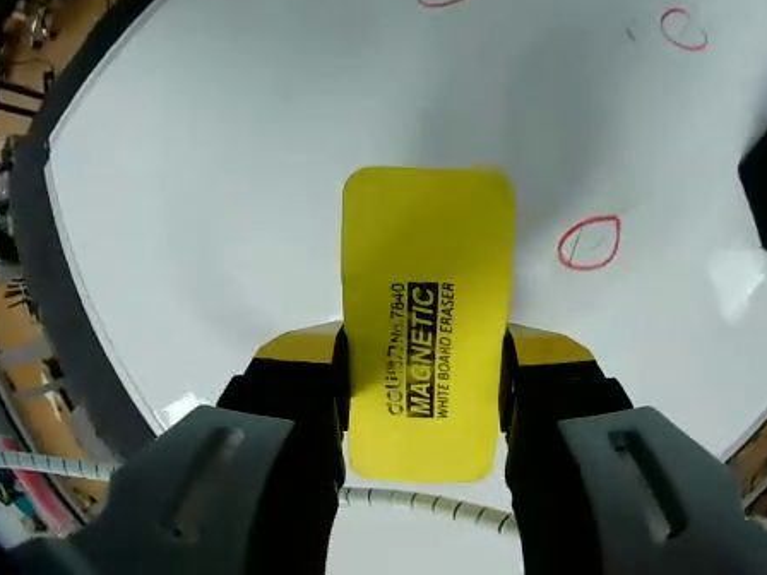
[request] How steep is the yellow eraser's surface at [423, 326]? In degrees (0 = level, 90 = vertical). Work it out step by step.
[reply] Normal (right, down, forward): (-0.12, 0.21, -0.97)
Up: (-0.18, 0.23, -0.96)
Result: 3 deg.
